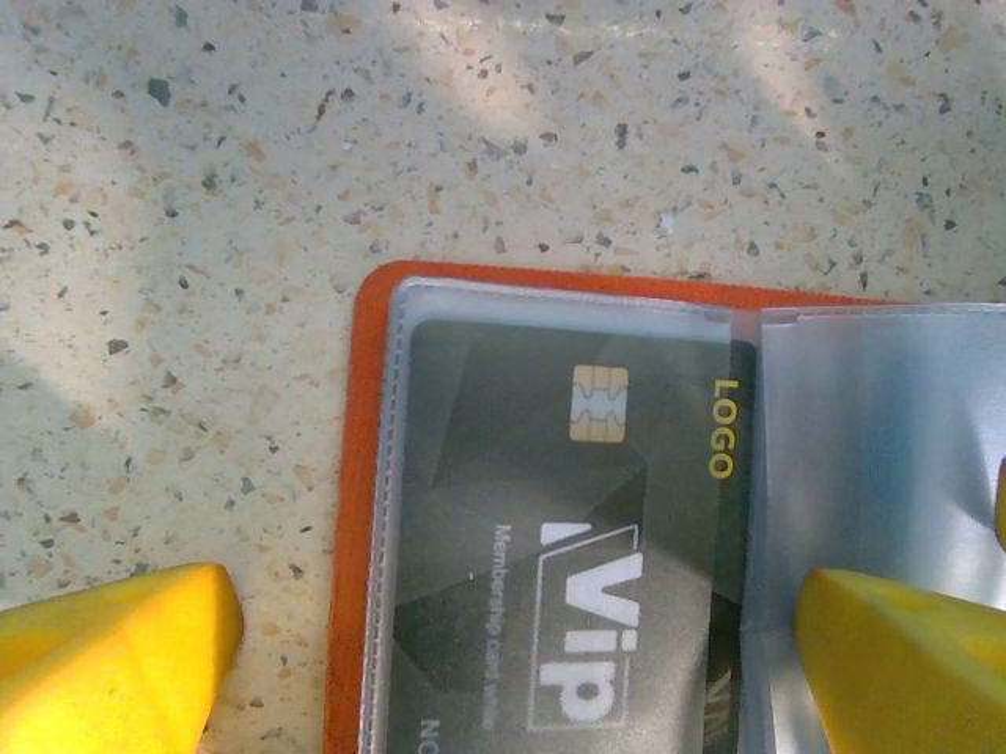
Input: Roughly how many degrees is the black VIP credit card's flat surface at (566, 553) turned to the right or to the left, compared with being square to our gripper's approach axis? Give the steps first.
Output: Normal (right, down, forward): (0.09, -0.01, -1.00)
Fingers: (0.02, -0.46, 0.89)
Result: To the right by 7 degrees.
